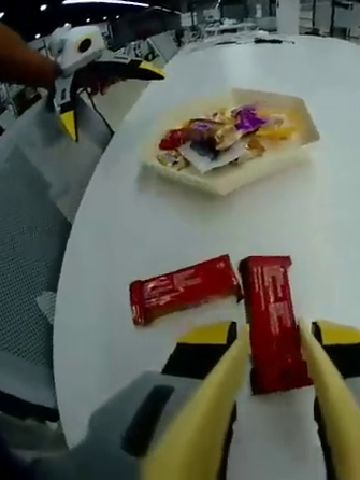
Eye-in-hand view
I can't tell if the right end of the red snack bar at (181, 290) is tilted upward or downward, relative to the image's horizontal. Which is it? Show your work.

Ends: right (235, 272); left (127, 306)
Result: up

